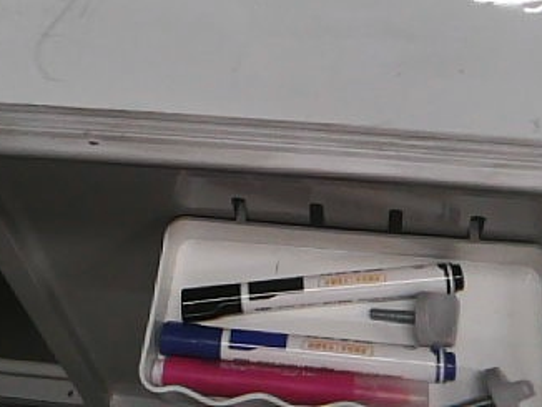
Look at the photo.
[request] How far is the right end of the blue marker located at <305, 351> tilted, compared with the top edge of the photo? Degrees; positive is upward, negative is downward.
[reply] -6
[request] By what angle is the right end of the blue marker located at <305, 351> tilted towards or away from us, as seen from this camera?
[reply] 2 degrees towards us
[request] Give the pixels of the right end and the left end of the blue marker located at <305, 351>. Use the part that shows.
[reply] <454, 366> and <159, 338>
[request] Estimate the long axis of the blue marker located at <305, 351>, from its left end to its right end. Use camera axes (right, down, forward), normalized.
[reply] x=0.99, y=0.07, z=-0.09
